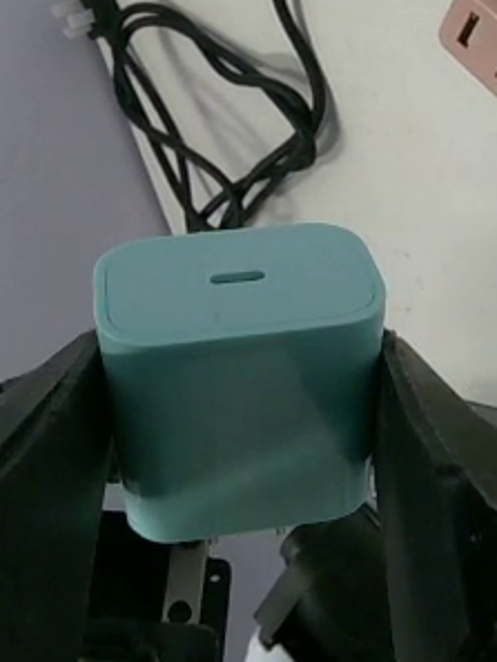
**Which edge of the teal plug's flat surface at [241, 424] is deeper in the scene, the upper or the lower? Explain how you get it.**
Normal (right, down, forward): x=0.12, y=0.59, z=-0.80
Result: Lower.

